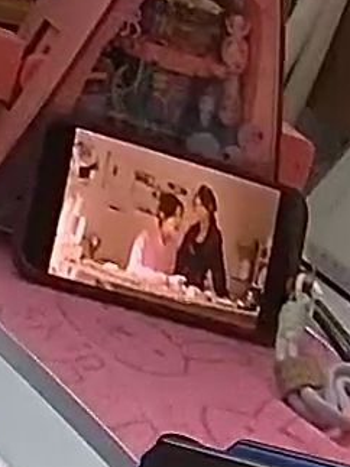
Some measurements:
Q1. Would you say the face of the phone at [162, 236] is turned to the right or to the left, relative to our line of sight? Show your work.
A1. Normal (right, down, forward): [0.43, -0.04, -0.90]
Result: to the right

